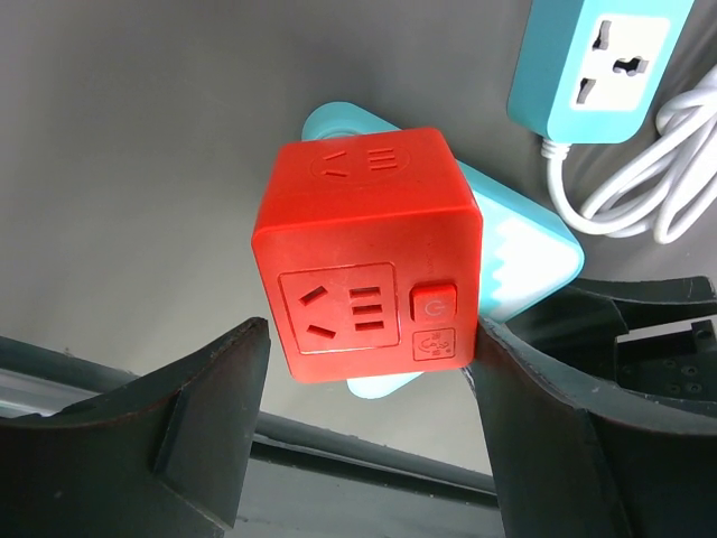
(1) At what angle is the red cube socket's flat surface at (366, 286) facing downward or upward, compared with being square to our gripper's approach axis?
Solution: upward by 16°
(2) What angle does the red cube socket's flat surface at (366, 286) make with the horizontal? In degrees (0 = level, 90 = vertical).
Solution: 12°
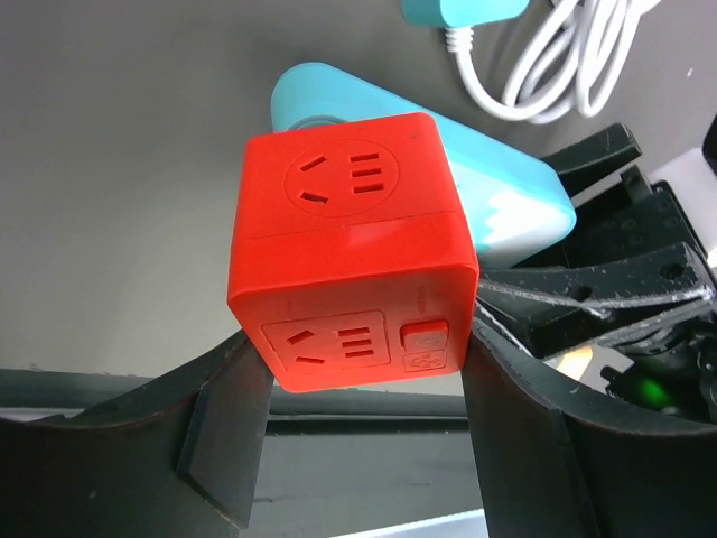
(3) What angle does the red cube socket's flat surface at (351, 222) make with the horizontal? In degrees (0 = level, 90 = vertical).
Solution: 68°
